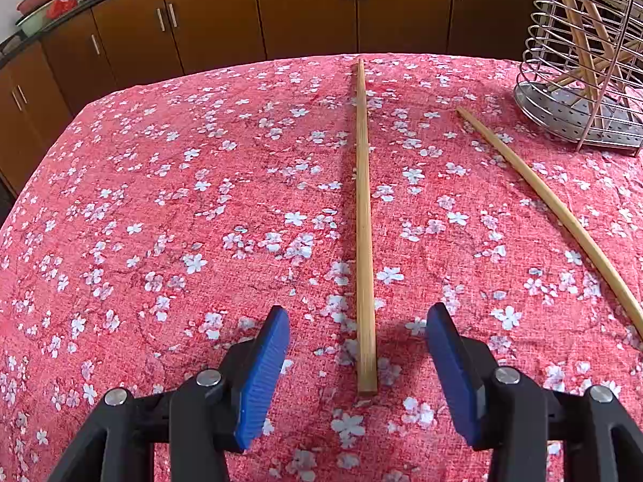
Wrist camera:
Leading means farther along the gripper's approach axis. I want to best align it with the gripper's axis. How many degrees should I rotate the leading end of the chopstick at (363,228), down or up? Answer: turn it down by 37°
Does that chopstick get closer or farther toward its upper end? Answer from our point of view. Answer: farther
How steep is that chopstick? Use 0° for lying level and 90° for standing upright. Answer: 0°
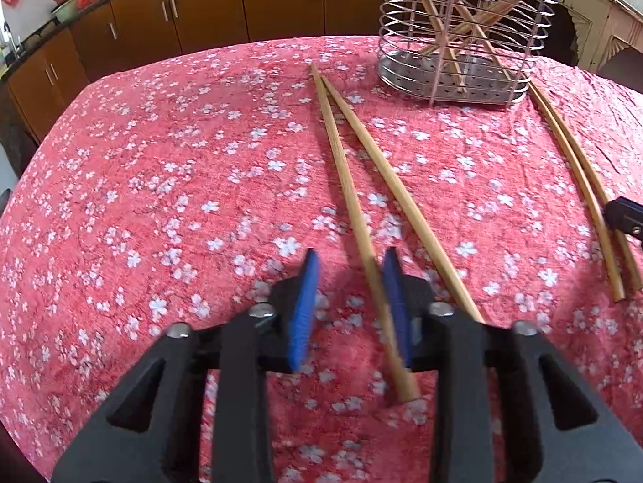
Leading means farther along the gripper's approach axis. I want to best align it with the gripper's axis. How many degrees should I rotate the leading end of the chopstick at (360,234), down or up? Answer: turn it down by 37°
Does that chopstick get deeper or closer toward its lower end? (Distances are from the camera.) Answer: closer
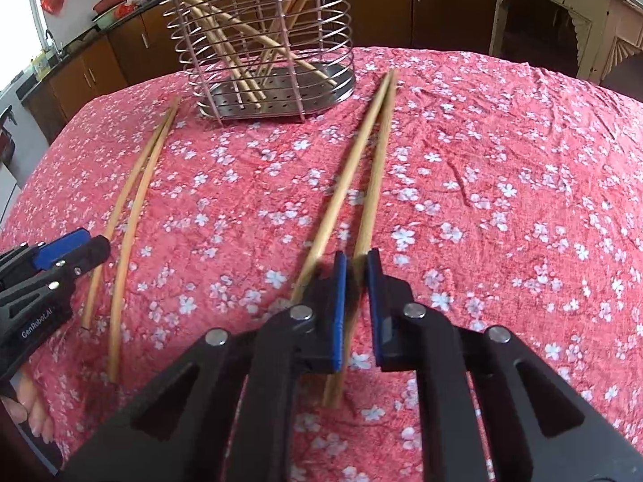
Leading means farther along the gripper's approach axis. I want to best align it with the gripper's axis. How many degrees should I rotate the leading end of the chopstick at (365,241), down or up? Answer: turn it down by 37°
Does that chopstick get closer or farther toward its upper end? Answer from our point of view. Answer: farther
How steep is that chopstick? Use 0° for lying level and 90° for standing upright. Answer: 0°
